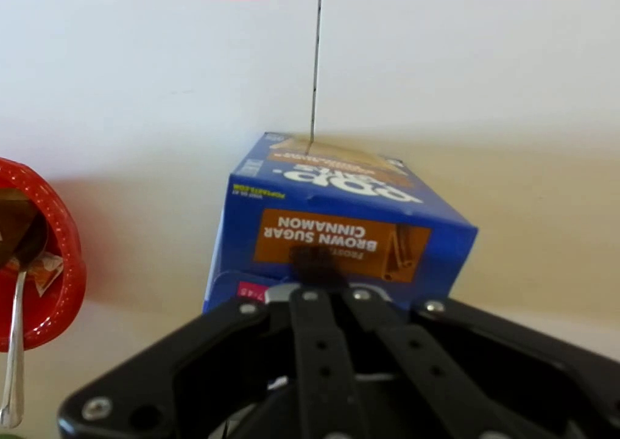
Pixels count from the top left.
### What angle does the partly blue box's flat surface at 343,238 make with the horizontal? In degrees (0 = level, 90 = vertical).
4°

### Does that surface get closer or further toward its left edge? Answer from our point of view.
closer

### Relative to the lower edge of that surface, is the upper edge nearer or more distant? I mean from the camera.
nearer

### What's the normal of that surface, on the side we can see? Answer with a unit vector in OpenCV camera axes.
[0.07, 0.29, -0.95]

